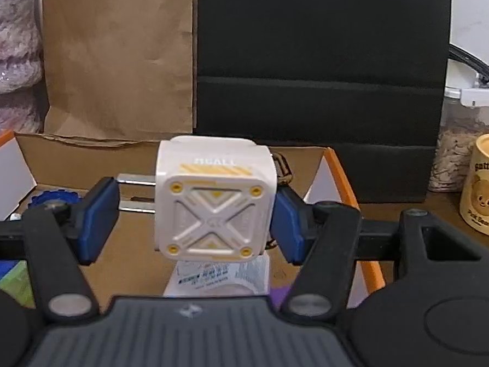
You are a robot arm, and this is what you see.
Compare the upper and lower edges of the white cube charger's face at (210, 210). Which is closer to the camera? upper
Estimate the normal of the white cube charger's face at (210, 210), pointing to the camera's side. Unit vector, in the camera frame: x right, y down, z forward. (0.11, 0.47, -0.87)
